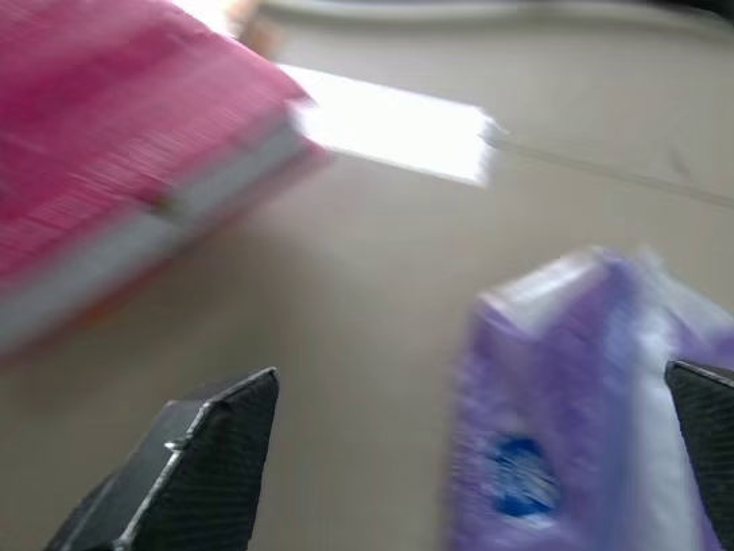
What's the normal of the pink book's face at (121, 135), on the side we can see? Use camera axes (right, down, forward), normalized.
[-0.11, -0.57, -0.82]
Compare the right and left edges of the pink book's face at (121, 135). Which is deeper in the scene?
the left edge
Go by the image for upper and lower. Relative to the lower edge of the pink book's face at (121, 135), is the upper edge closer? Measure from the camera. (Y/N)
N
